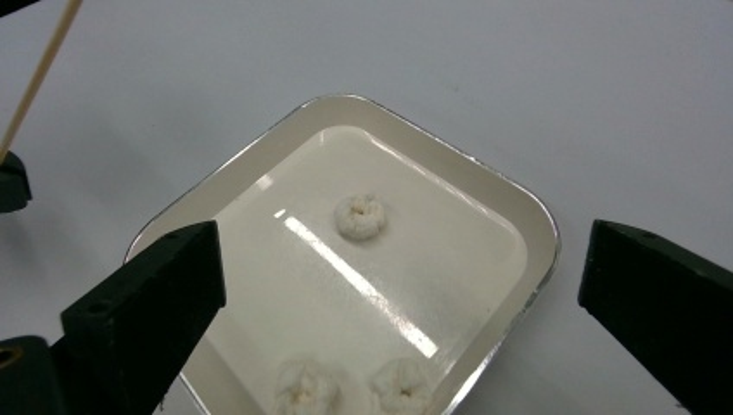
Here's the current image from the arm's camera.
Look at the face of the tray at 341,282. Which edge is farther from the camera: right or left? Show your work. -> Normal (right, down, forward): (-0.12, -0.54, -0.83)
Result: The left edge.
